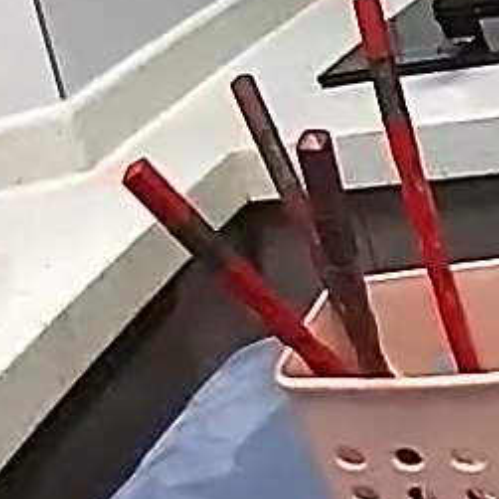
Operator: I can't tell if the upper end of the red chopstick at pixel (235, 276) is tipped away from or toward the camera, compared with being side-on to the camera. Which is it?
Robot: toward
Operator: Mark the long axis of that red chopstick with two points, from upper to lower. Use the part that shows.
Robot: (128, 166) and (346, 384)
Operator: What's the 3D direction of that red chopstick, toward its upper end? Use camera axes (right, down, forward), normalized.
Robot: [-0.64, -0.63, -0.44]
